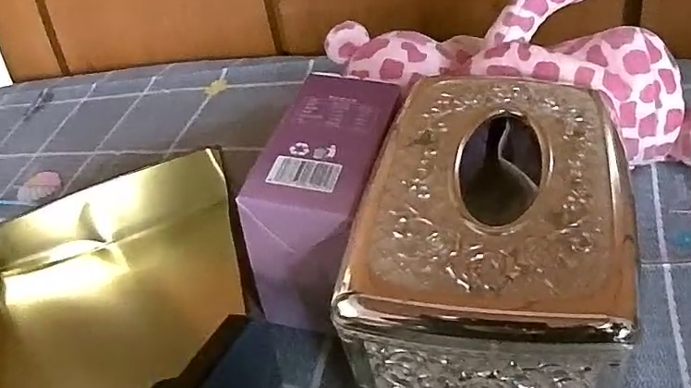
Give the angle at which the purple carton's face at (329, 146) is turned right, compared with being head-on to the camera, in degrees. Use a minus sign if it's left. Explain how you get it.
Normal (right, down, forward): x=-0.03, y=-0.73, z=-0.69
Result: -3
